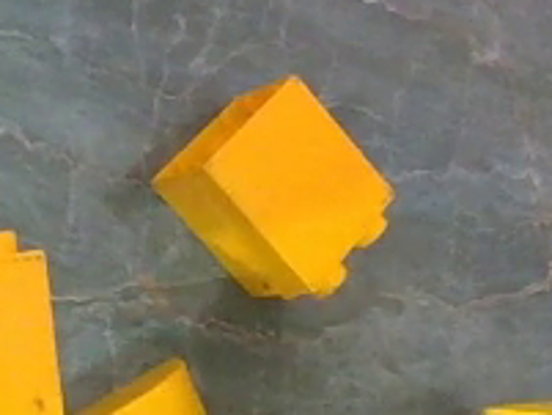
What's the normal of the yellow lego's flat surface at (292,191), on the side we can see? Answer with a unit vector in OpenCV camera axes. (0.47, -0.08, -0.88)
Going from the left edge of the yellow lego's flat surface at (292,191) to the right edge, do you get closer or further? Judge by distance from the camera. Further.
